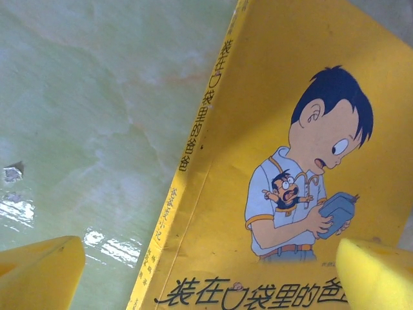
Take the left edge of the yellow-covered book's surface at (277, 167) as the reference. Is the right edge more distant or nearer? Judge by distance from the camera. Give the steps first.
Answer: Normal (right, down, forward): (0.30, 0.20, -0.93)
Result: more distant
